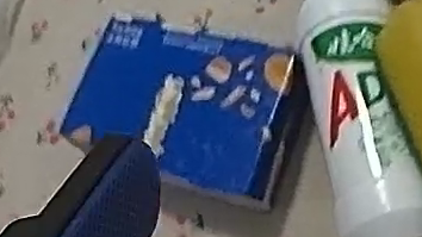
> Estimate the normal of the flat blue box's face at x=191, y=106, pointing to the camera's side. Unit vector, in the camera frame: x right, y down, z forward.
[-0.41, -0.41, -0.82]
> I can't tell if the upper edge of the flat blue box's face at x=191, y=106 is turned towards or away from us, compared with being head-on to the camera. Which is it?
Away.
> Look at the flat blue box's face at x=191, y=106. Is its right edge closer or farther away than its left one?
Closer.
